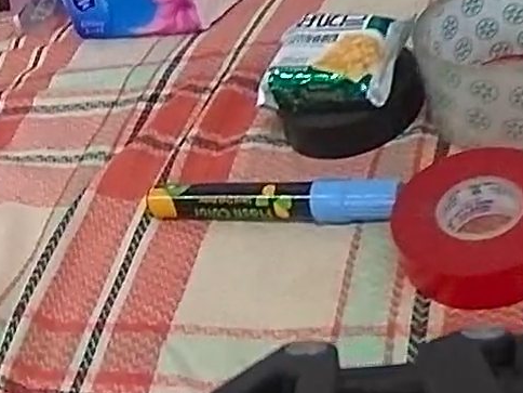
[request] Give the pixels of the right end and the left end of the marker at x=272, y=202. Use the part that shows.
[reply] x=402, y=201 and x=144, y=201
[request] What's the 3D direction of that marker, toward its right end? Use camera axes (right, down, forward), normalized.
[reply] [0.85, -0.01, -0.53]
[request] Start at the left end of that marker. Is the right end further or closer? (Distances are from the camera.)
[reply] Closer
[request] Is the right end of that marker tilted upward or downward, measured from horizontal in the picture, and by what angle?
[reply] 0°
